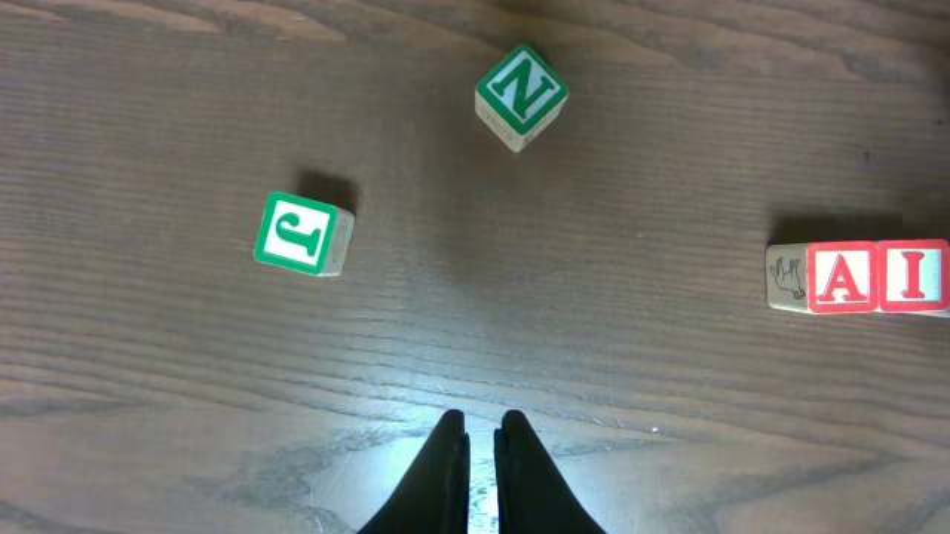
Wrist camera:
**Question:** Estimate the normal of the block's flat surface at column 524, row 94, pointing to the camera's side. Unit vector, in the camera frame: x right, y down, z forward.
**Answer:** (0.00, -0.02, -1.00)

